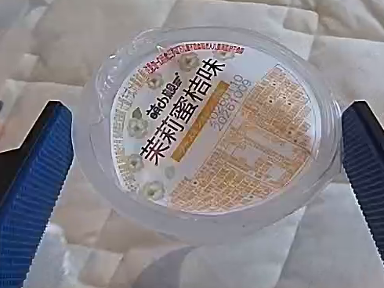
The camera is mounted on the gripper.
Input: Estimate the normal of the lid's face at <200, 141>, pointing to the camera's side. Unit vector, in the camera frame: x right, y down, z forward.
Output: [-0.07, -0.30, -0.95]
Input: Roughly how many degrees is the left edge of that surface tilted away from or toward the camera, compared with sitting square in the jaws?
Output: 3° away from the camera
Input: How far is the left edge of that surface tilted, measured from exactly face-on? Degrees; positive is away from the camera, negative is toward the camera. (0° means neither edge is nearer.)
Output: 3
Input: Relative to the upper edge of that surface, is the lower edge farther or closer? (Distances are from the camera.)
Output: closer
